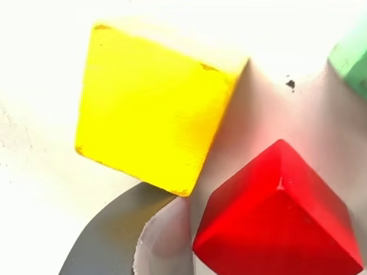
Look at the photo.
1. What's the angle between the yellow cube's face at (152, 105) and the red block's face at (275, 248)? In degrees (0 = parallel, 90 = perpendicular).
1 degree
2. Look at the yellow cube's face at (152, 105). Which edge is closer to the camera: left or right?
The right edge
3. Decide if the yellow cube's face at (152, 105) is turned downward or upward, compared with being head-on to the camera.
Downward
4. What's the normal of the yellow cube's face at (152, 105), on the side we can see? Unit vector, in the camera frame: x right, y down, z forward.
x=-0.22, y=0.31, z=-0.92
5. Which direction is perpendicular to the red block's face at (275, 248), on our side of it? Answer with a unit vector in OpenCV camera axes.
x=-0.23, y=0.31, z=-0.92
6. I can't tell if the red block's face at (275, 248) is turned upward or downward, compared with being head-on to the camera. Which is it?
Downward
